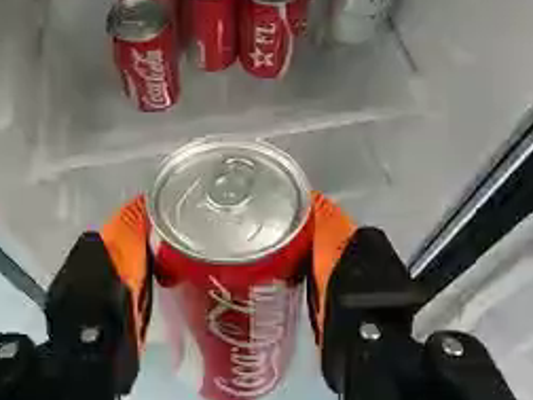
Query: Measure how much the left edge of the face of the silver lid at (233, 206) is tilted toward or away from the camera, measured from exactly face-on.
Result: 0 degrees.
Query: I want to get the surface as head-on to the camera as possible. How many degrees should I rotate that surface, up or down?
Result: Turn it 32 degrees down.
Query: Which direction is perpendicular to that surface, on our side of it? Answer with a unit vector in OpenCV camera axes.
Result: (0.05, -0.53, -0.84)
